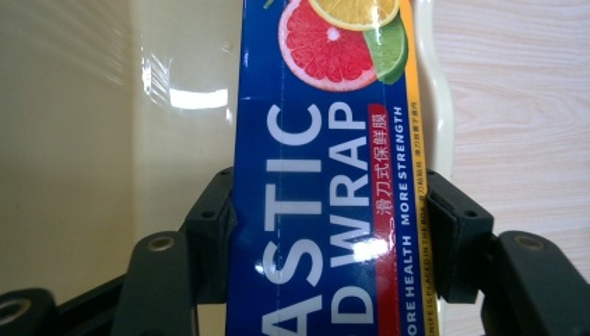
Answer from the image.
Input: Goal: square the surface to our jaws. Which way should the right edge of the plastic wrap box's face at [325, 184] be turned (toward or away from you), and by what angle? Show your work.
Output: Normal (right, down, forward): x=0.04, y=-0.21, z=-0.98
Line between the fingertips: x=1.00, y=0.00, z=0.00
Result: turn it toward me by 2°
